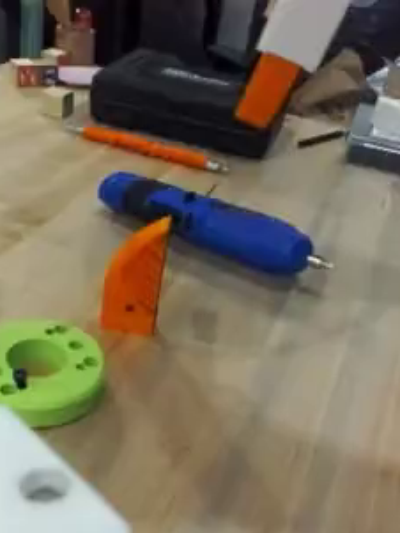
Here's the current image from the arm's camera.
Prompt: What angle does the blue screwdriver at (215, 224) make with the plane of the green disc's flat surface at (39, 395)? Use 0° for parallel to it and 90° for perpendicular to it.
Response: 0 degrees

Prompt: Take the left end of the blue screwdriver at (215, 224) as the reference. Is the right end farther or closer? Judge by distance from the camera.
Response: closer

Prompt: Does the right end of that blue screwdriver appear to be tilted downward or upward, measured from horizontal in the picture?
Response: downward

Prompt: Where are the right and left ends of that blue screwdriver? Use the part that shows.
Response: (330, 272) and (103, 178)

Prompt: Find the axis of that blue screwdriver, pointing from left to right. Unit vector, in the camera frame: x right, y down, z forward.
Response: [0.85, 0.38, -0.36]

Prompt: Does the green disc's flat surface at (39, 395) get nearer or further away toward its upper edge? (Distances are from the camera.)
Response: further away

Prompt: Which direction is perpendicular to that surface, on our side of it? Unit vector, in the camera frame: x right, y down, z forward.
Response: [0.17, -0.85, -0.50]

